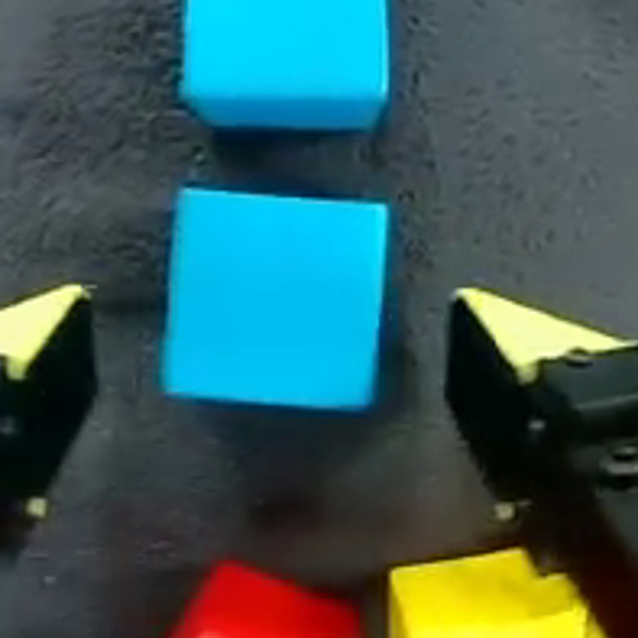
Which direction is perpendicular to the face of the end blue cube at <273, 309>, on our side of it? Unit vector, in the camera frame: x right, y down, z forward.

(0.03, 0.10, -0.99)

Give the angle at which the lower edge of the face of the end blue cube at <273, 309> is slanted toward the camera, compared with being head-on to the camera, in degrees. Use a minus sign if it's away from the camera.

-5

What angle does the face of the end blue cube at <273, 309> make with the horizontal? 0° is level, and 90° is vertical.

1 deg

